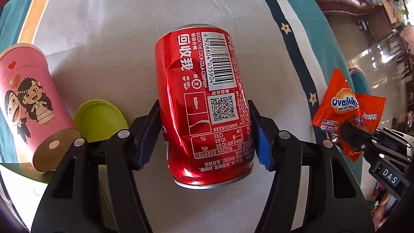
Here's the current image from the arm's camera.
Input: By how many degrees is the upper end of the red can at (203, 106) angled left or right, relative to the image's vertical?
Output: left by 7°
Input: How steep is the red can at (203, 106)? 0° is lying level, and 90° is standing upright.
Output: 4°
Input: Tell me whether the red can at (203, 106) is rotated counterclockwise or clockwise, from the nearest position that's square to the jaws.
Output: counterclockwise
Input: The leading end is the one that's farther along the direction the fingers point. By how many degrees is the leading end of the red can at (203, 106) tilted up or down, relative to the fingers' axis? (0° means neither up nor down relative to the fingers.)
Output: up by 59°
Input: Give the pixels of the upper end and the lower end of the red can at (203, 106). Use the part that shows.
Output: (193, 24) and (213, 187)
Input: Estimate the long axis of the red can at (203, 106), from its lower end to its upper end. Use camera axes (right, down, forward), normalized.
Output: x=-0.12, y=-0.99, z=-0.05
